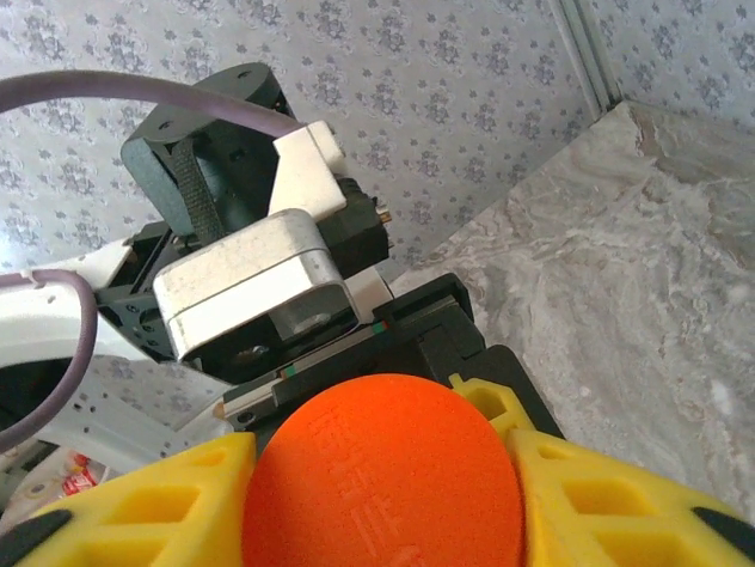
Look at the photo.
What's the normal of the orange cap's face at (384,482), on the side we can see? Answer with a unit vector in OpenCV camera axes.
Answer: (-0.14, -0.57, -0.81)
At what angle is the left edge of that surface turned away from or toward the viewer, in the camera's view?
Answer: 7° away
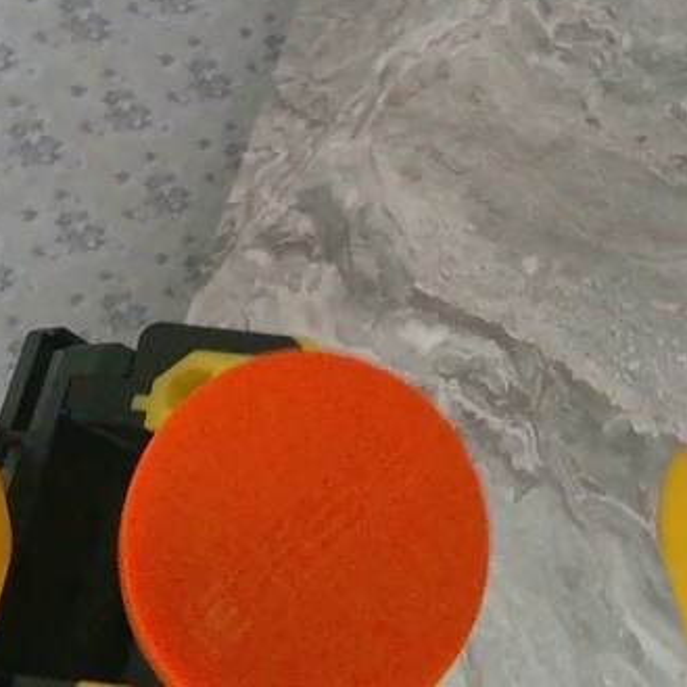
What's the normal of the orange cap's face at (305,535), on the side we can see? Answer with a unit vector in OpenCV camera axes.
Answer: (0.14, -0.19, -0.97)
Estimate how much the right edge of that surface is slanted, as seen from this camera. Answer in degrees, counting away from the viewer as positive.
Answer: 6
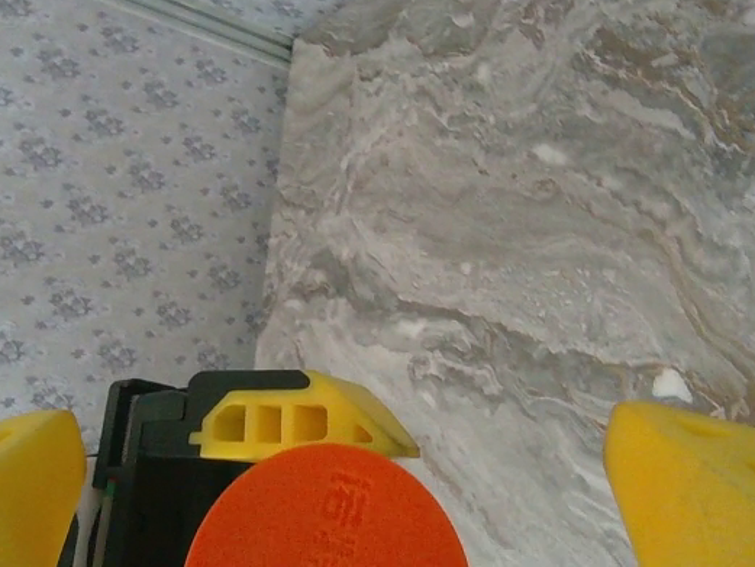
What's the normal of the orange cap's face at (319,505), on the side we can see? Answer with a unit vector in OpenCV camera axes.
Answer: (0.02, -0.27, -0.96)
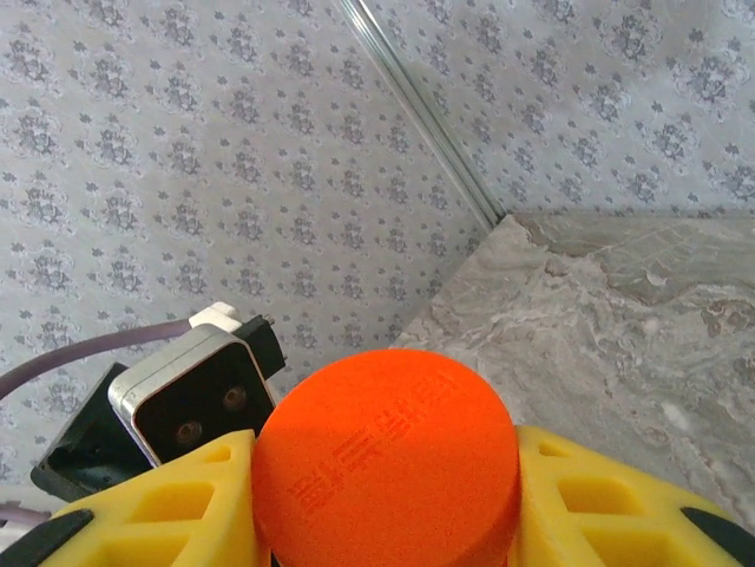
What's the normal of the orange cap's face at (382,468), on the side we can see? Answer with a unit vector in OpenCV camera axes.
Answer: (-0.09, -0.76, -0.64)
